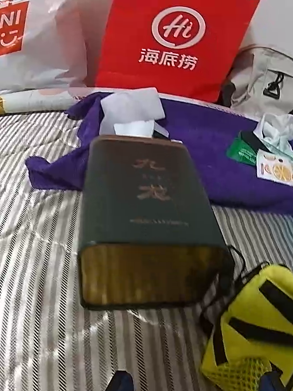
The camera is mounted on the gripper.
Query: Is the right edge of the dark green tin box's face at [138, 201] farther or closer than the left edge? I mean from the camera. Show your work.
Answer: Normal (right, down, forward): [0.16, -0.79, -0.59]
Result: farther
